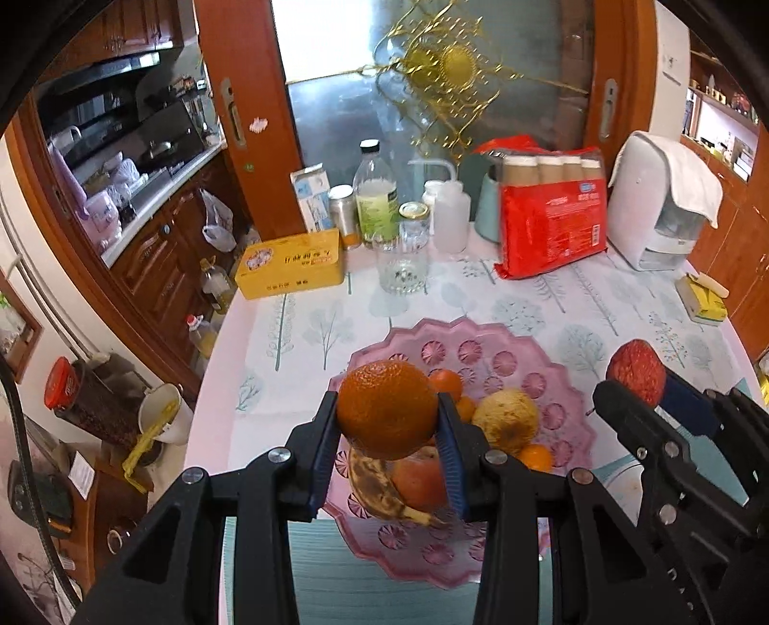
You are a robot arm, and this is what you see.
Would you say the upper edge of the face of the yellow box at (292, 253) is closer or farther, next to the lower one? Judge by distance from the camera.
farther

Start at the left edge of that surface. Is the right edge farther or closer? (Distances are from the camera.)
closer

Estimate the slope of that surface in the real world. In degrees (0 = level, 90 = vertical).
1°

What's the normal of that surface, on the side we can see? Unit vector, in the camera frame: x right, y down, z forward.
x=-0.07, y=-0.65, z=-0.76

